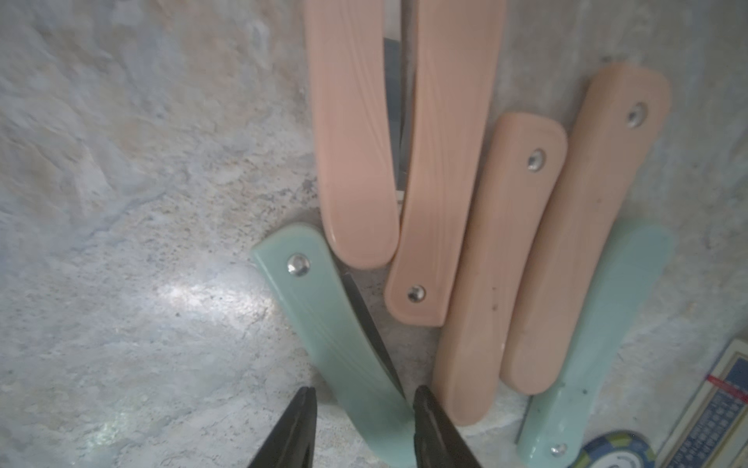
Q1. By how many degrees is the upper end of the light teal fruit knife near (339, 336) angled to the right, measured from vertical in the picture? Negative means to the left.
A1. -29

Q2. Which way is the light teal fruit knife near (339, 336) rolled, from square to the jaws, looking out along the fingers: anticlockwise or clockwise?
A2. Anticlockwise.

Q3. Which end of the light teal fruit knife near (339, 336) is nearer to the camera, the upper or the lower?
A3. Upper.

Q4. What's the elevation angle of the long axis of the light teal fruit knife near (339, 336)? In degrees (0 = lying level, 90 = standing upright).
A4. 3°.

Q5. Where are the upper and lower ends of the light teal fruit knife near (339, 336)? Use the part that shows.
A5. (281, 228) and (411, 467)

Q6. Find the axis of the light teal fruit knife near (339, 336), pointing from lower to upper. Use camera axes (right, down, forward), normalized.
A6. (-0.44, -0.88, -0.20)

